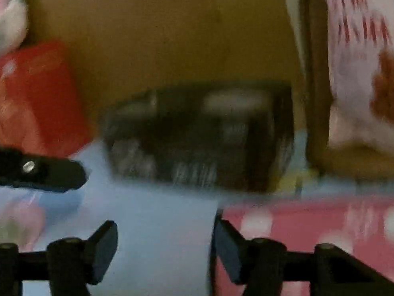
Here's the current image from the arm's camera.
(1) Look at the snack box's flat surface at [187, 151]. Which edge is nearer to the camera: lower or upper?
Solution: upper
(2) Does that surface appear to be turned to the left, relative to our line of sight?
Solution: yes
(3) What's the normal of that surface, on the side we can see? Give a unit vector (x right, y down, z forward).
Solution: [-0.46, 0.39, -0.80]
